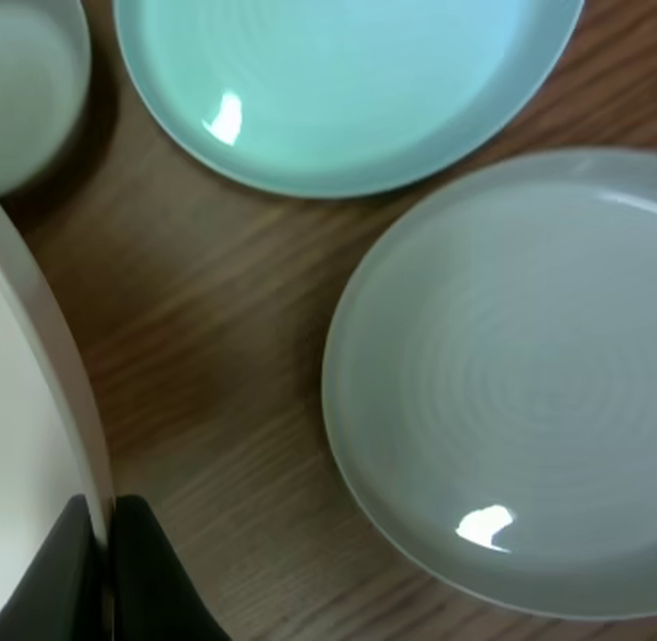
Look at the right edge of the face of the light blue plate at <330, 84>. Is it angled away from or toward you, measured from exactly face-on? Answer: away
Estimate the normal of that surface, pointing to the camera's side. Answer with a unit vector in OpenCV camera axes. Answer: (0.15, 0.05, -0.99)
